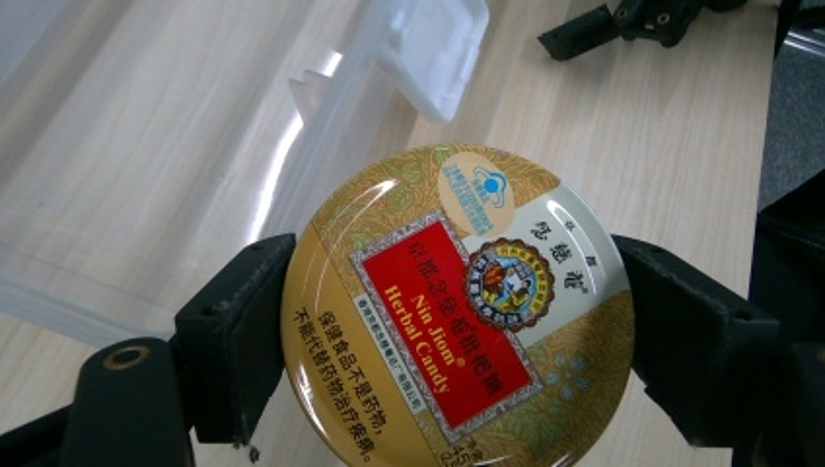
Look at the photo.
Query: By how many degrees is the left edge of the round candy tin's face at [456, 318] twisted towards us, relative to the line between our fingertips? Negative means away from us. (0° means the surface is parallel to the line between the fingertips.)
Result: 0
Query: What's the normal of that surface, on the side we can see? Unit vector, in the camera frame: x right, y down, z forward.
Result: [0.00, -0.13, -0.99]
